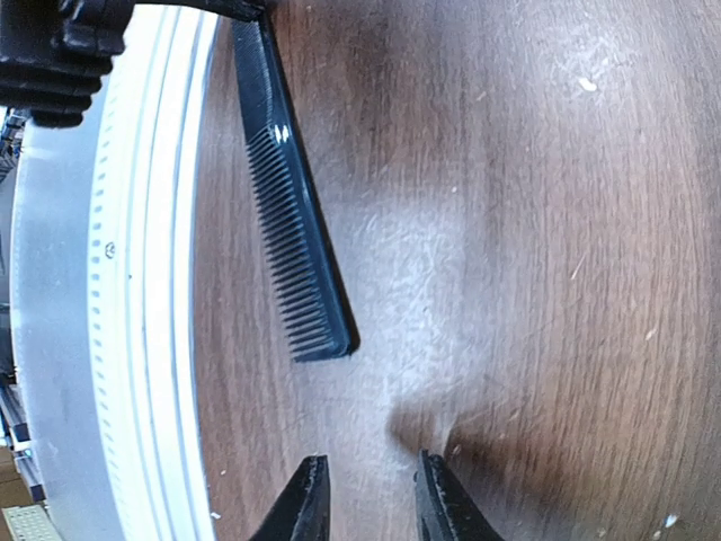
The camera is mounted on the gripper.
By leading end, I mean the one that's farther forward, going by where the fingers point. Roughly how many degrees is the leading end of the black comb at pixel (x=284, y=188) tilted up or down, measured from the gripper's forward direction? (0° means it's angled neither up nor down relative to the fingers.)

up by 58 deg

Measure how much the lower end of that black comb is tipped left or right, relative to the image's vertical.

right by 13 deg

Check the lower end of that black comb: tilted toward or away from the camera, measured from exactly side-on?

toward

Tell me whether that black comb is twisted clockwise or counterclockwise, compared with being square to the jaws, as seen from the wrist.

counterclockwise

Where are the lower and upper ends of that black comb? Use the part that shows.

(x=327, y=360) and (x=249, y=14)

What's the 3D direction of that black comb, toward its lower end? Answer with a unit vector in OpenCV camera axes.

(0.27, 0.95, -0.15)

